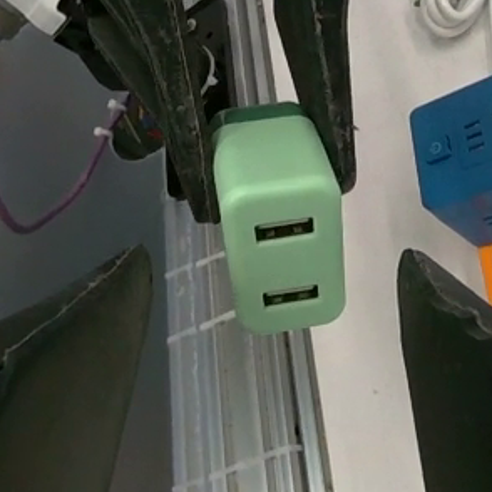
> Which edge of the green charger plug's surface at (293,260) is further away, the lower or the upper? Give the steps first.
Normal (right, down, forward): (0.07, 0.54, -0.84)
Result: lower
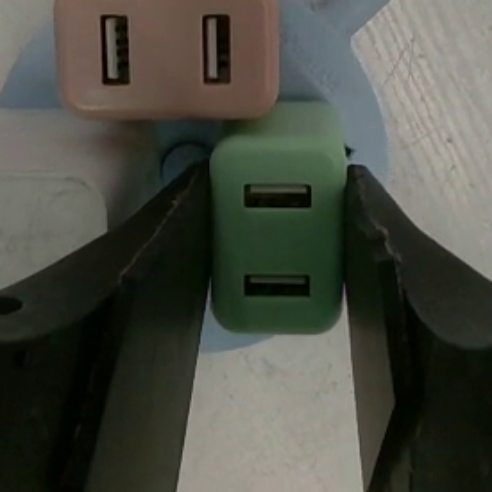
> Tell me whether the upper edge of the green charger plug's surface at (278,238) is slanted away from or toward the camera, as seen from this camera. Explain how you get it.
Normal (right, down, forward): (-0.05, 0.41, -0.91)
Result: toward
